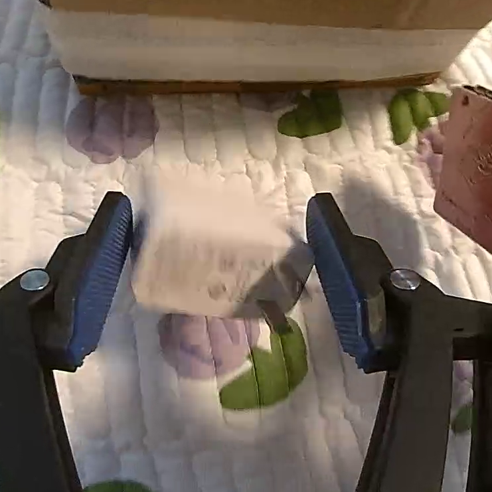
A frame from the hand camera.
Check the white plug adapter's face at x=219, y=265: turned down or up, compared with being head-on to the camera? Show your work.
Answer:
Normal (right, down, forward): x=0.16, y=0.23, z=-0.96
Result: down
